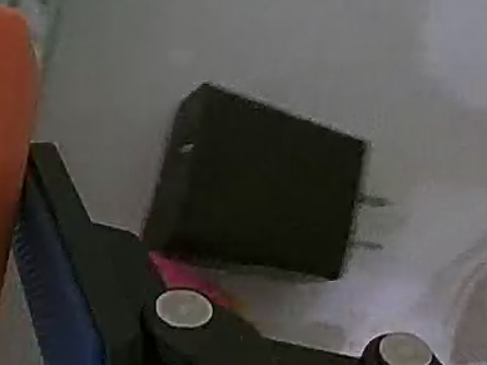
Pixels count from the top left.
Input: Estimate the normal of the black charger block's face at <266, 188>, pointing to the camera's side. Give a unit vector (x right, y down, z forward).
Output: (0.40, -0.14, -0.90)
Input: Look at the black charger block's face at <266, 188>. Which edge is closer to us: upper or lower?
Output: the lower edge
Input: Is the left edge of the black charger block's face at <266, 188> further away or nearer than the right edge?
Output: nearer
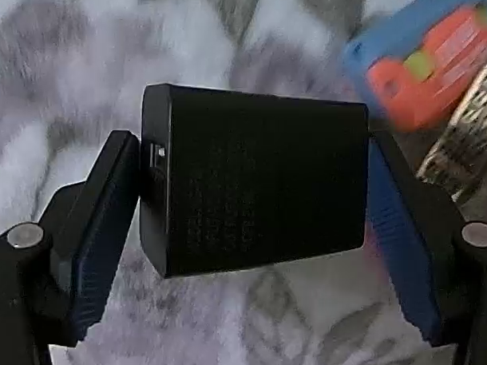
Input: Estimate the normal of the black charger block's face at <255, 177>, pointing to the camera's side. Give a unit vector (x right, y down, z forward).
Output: (0.31, 0.17, -0.94)
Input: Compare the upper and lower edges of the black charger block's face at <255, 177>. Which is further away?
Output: the lower edge
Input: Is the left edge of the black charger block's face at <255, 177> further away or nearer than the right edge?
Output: nearer
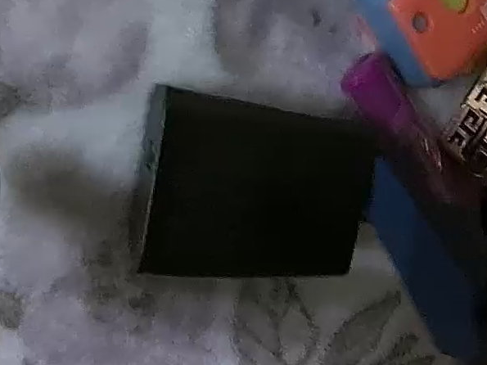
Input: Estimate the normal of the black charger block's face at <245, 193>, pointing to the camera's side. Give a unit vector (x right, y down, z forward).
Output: (0.25, 0.29, -0.92)
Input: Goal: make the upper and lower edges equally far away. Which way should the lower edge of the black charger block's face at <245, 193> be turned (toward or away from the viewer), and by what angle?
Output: turn it 19° toward the viewer
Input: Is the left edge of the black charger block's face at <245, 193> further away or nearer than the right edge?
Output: nearer
